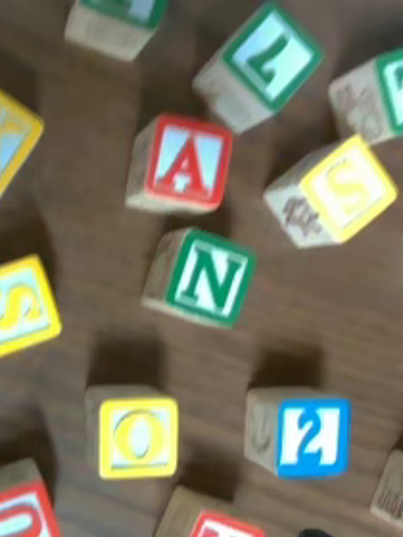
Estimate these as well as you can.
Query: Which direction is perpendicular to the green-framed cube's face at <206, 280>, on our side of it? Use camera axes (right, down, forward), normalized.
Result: (0.36, -0.02, -0.93)
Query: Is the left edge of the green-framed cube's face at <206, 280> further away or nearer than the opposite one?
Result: nearer
